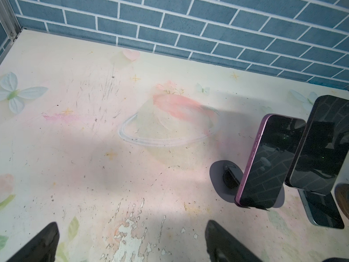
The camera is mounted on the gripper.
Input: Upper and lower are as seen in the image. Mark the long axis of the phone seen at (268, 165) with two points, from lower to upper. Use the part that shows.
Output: (252, 212) and (286, 115)
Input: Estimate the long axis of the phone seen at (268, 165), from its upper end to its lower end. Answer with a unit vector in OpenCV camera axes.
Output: (-0.20, 0.98, 0.10)
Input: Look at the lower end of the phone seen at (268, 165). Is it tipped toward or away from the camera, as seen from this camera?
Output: away from the camera
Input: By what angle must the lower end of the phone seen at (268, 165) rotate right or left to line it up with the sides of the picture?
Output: turn it right by 19 degrees
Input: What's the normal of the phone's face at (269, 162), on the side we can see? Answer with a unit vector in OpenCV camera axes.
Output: (0.35, 0.17, -0.92)
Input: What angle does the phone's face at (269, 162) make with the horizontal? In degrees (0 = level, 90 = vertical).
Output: 40 degrees
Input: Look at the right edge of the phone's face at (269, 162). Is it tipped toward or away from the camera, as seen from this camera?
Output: away from the camera
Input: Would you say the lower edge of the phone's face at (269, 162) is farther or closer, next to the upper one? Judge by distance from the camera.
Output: farther
